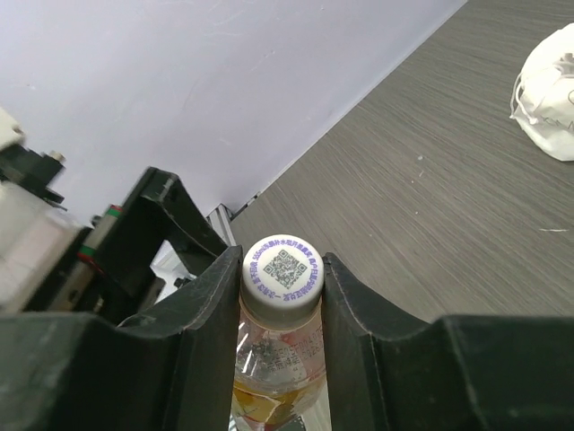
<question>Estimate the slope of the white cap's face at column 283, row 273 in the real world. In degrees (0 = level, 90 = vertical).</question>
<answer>39°</answer>
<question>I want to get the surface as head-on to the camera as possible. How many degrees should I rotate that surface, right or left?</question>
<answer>turn it 2° left</answer>
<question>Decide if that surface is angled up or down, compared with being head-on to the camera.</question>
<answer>up</answer>
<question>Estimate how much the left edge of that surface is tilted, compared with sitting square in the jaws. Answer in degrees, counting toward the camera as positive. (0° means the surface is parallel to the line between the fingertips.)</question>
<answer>2</answer>
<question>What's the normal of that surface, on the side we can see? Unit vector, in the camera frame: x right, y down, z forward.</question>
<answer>(0.04, -0.61, -0.79)</answer>
